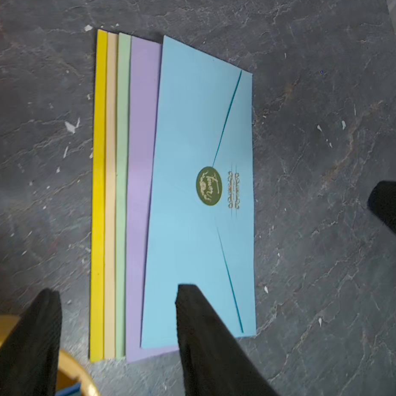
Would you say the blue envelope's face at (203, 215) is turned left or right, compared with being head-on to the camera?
Right
